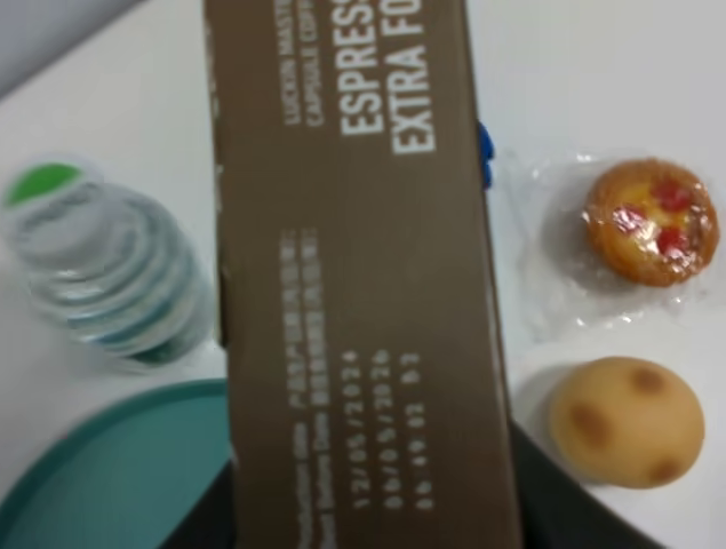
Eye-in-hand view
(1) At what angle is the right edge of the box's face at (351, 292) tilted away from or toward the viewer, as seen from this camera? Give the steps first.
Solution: Normal (right, down, forward): (-0.02, -0.08, -1.00)
Result: Toward the viewer by 2°.
